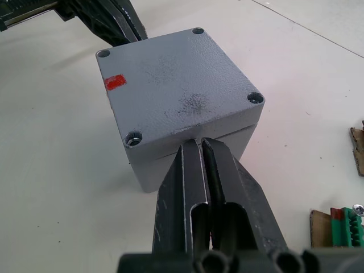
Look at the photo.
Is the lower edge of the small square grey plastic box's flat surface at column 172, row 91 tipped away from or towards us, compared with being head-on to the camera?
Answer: towards
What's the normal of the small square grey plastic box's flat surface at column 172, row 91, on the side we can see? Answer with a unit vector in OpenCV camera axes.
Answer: [-0.01, -0.58, -0.82]
